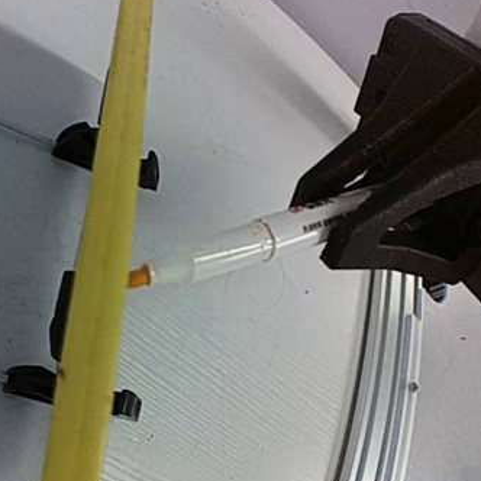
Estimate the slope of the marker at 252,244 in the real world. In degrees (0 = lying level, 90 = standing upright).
18 deg.
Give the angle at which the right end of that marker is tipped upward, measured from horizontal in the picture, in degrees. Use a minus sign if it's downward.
19
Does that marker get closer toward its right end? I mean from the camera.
No.
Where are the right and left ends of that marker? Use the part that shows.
374,199 and 129,286
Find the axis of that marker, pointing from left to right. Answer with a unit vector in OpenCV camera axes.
(0.81, -0.27, 0.51)
